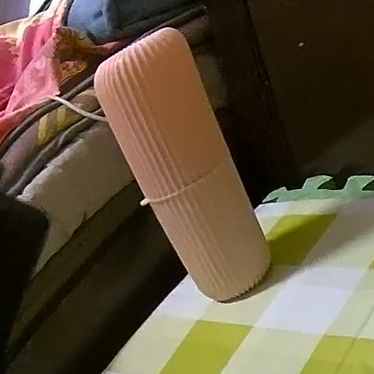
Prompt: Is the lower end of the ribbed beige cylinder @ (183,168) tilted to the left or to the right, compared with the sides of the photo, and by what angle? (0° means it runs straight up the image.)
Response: 24° to the right

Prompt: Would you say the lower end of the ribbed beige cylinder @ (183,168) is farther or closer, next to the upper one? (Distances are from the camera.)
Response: farther

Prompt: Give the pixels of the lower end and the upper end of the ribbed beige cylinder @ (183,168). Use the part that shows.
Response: (244,292) and (131,43)

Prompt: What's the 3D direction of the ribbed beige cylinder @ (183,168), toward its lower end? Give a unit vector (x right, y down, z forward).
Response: [0.45, 0.83, 0.33]

